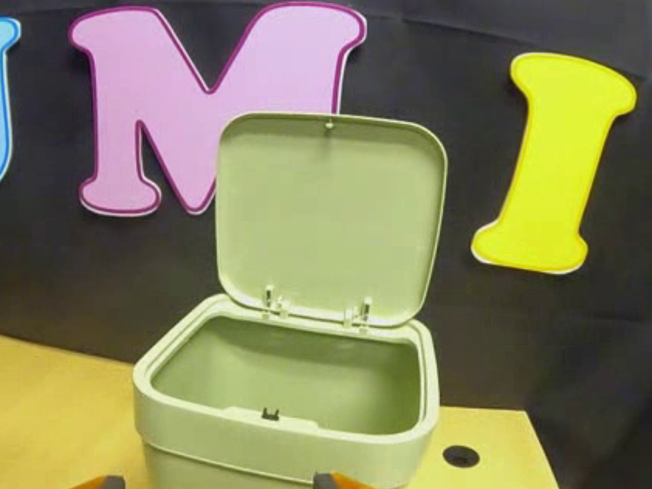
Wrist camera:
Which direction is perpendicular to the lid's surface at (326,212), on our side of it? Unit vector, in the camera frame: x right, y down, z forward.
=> x=-0.15, y=0.29, z=-0.94
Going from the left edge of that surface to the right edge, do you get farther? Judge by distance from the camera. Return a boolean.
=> false
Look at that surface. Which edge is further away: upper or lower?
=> lower
